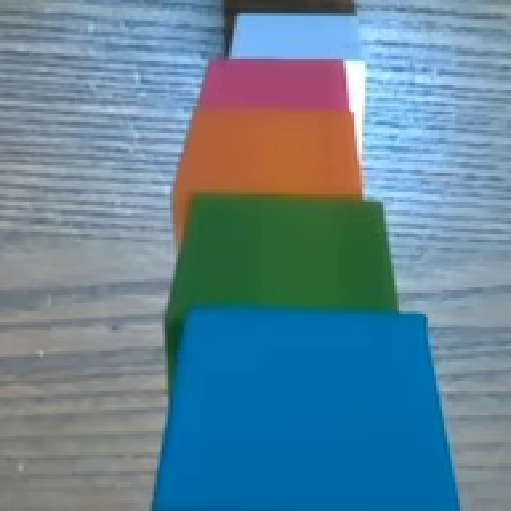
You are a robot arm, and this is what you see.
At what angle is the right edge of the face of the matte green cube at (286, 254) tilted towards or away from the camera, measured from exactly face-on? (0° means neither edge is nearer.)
4 degrees towards.
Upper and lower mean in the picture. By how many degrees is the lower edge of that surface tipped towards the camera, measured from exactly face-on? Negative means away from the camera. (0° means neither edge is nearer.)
42
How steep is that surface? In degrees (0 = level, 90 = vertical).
77 degrees.
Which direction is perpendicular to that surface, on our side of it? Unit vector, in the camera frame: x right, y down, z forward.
(-0.08, -0.67, -0.74)
